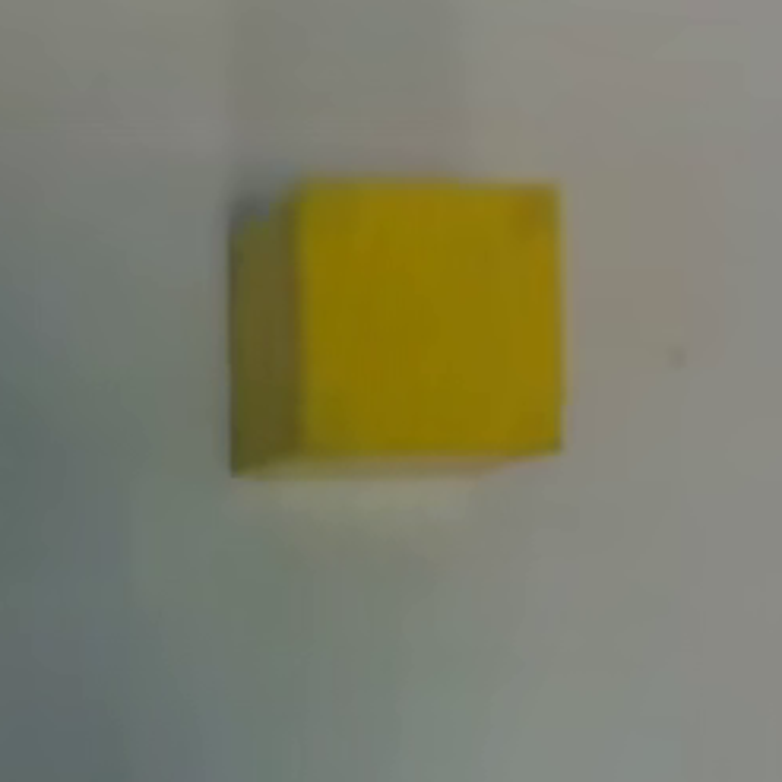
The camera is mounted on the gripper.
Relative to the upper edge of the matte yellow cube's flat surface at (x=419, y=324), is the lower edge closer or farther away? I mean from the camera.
Closer

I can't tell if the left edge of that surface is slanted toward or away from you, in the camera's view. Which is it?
Toward me

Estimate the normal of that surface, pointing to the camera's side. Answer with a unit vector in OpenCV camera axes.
[0.28, -0.16, -0.95]

